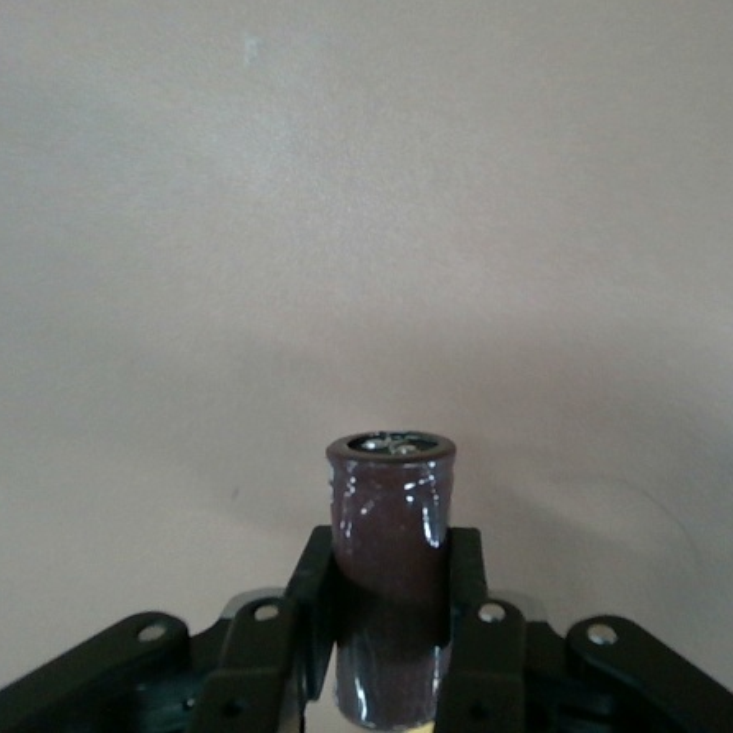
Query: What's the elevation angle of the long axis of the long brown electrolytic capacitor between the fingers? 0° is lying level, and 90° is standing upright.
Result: 1°
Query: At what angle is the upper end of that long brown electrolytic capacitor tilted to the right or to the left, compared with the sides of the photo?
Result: right by 1°
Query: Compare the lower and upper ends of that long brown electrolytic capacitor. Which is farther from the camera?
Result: lower
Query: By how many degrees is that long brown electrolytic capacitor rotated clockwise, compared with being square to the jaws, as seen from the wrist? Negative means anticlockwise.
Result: 3
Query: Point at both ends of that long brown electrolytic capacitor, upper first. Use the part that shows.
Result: column 393, row 432 and column 387, row 729
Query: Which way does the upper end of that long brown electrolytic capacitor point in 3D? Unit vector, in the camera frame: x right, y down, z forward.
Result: x=0.02, y=-0.99, z=-0.10
